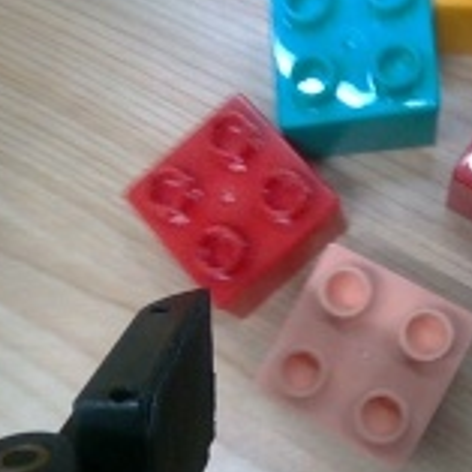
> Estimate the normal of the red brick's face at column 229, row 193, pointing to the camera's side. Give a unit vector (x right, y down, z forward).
[-0.24, -0.21, -0.95]
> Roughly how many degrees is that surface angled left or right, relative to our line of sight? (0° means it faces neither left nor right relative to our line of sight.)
Left by 15°
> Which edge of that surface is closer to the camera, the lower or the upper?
The lower edge
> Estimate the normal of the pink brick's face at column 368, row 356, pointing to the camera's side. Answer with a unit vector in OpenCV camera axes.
[-0.23, -0.21, -0.95]
